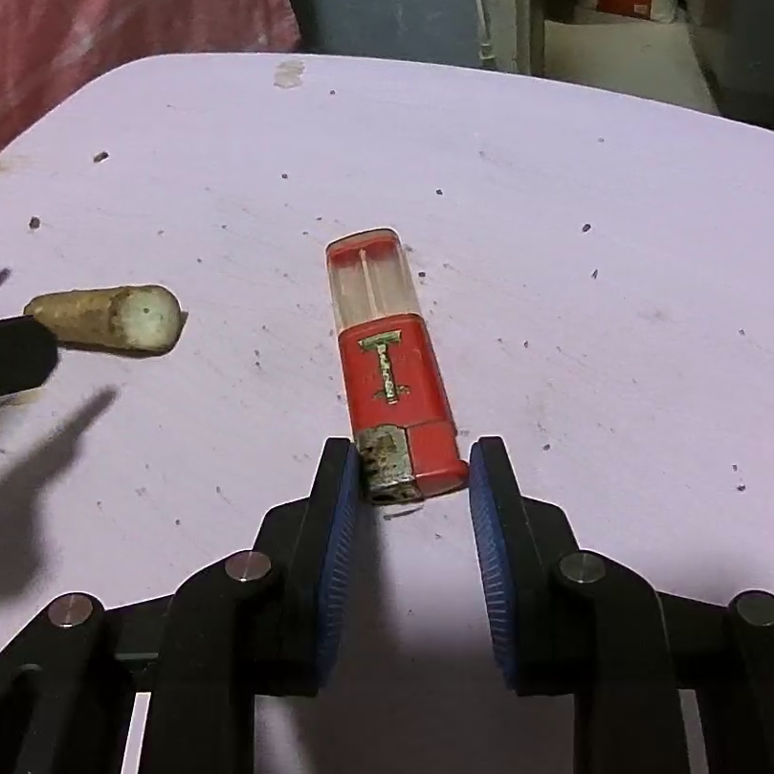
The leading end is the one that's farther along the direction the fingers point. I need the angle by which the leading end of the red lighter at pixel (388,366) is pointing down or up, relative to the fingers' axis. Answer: up by 32 degrees
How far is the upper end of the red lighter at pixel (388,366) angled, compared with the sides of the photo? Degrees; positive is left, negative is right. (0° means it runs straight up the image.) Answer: 13
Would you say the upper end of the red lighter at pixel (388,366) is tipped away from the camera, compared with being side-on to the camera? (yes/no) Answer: yes
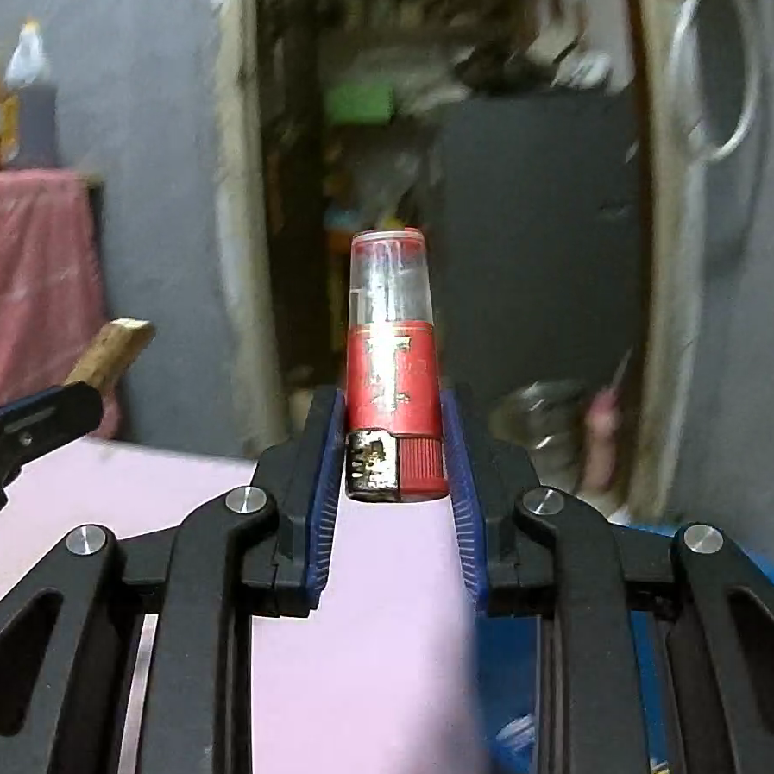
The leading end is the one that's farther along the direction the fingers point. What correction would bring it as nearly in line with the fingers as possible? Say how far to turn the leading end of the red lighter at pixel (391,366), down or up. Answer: turn it down by 32 degrees
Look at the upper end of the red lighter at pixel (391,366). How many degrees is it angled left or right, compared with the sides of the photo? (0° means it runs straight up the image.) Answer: left by 3 degrees
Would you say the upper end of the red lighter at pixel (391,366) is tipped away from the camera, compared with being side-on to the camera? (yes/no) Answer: yes
